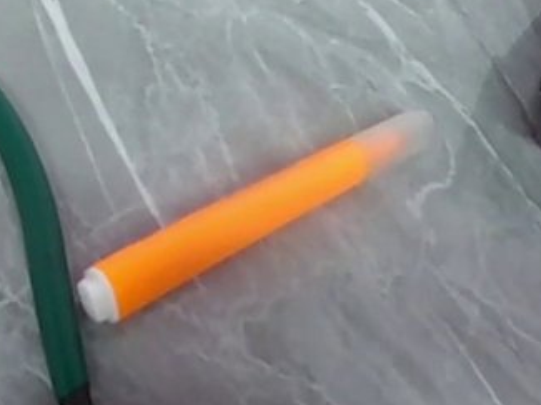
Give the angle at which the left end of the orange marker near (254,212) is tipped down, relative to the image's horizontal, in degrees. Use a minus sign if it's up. 29
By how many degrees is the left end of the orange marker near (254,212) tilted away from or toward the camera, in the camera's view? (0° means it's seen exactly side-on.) Toward by 35 deg.
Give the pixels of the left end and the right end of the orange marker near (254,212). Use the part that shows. (83,310) and (431,120)
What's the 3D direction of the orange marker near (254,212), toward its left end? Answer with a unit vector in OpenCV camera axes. x=-0.73, y=0.39, z=-0.56
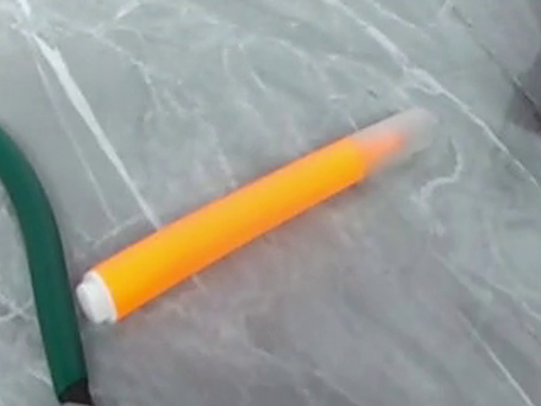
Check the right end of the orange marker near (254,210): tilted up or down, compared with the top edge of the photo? Up.
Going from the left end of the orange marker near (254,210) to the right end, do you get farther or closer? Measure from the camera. Farther.
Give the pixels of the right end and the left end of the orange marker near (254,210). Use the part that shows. (433,122) and (82,310)
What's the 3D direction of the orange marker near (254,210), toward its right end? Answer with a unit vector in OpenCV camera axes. x=0.76, y=-0.40, z=0.52
